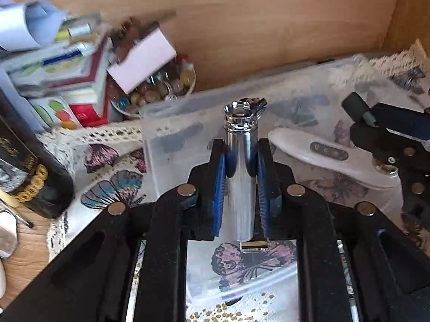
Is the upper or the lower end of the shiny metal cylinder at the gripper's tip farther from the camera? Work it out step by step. Ends: lower (243,241); upper (240,101)
Axis, upper to lower (right, down, forward): x=0.07, y=0.81, z=0.59
Result: lower
